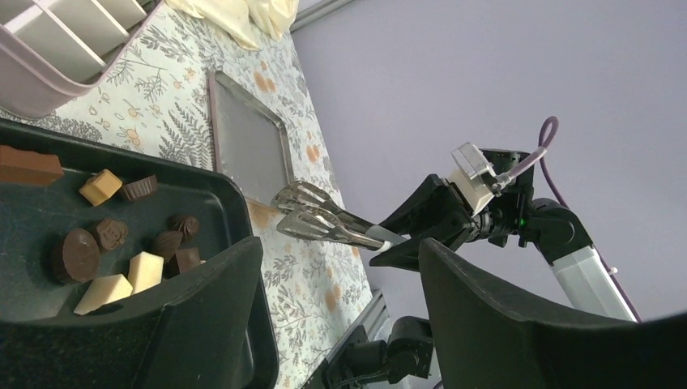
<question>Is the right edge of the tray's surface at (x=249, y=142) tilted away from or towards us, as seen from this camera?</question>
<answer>Away.</answer>
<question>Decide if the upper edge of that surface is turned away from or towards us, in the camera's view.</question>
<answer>Away.</answer>
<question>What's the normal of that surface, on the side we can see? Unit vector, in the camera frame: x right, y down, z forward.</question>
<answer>(0.91, -0.30, -0.29)</answer>
